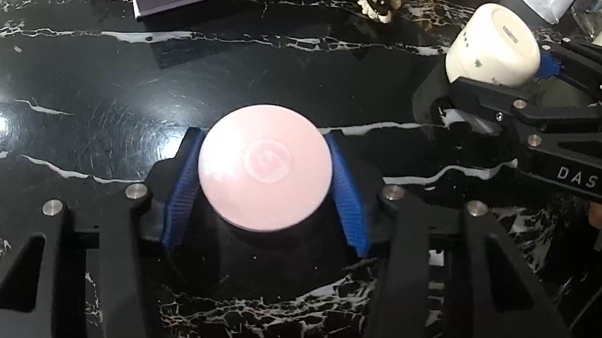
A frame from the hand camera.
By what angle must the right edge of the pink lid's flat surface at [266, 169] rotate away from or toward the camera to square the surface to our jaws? 0 degrees.
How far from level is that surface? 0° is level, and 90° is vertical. 4 degrees.
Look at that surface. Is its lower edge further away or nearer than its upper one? Nearer.
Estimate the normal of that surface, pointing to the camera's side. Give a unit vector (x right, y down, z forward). [0.11, -0.26, -0.96]
